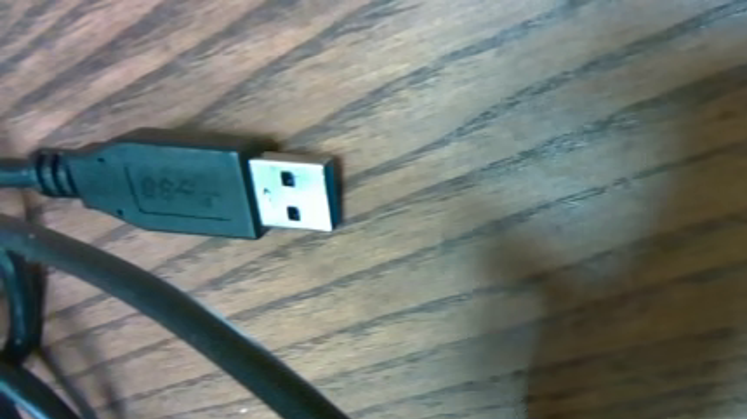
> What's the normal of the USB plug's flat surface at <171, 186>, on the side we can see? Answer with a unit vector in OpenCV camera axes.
[-0.48, 0.26, -0.84]
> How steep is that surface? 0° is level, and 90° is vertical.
4 degrees
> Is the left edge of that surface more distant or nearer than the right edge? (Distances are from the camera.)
More distant
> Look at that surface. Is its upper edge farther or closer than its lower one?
Closer
